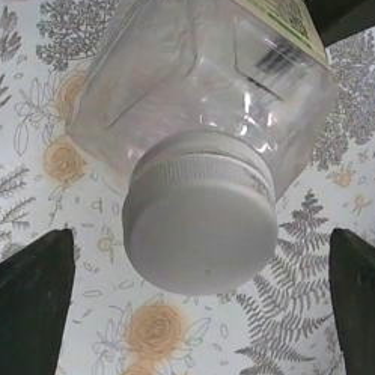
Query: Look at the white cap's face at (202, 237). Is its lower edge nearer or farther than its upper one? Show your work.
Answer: Normal (right, down, forward): (0.07, 0.55, -0.83)
Result: Farther
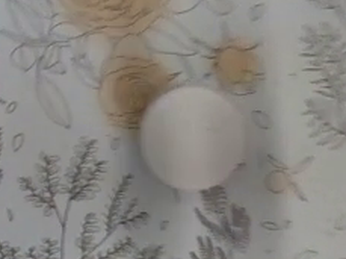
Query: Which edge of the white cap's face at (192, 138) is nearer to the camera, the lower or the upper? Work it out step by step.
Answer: Normal (right, down, forward): (0.00, 0.16, -0.99)
Result: The upper edge
